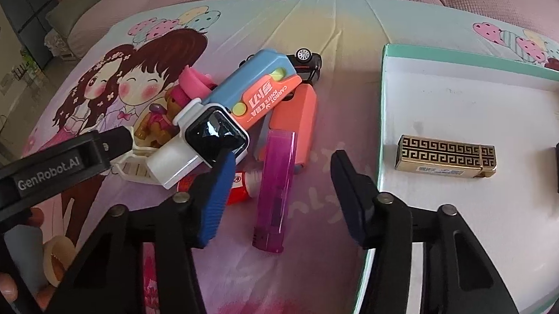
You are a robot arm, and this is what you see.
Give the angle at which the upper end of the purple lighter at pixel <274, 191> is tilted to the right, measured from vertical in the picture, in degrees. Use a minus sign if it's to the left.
9
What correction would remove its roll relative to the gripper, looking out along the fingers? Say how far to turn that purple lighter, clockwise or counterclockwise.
Turn it 10° counterclockwise.
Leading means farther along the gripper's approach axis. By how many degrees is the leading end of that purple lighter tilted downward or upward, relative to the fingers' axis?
56° upward.
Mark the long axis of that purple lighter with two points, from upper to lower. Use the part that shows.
<284, 130> and <265, 252>
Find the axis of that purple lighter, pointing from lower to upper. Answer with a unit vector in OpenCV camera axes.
x=0.14, y=-0.99, z=0.07
